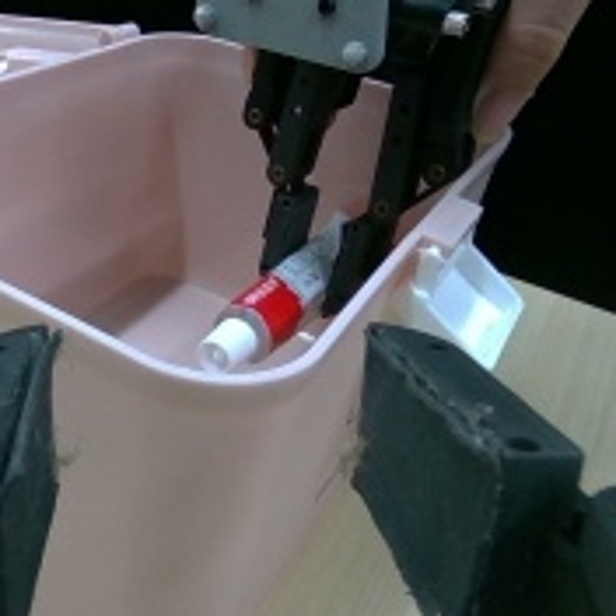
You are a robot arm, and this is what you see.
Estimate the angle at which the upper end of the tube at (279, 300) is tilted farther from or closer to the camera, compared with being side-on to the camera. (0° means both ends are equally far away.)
54° farther.
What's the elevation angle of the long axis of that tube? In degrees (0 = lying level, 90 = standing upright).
2°.
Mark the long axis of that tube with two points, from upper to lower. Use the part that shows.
(349, 226) and (211, 372)
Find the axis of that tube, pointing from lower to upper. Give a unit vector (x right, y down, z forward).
x=0.38, y=-0.45, z=0.81
